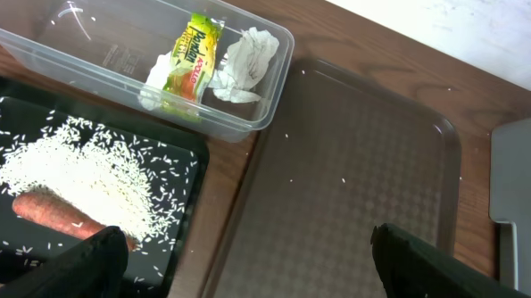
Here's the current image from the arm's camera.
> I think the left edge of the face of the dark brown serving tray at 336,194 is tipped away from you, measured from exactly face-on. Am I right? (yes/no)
no
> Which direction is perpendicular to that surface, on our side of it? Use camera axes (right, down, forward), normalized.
x=0.26, y=-0.25, z=-0.93
